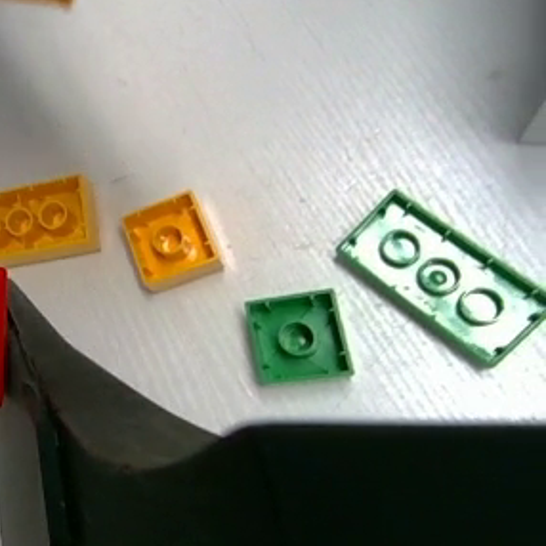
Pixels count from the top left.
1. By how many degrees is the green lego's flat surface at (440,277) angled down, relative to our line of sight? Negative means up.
-8
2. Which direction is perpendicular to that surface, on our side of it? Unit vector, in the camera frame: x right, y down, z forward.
x=-0.07, y=-0.14, z=-0.99
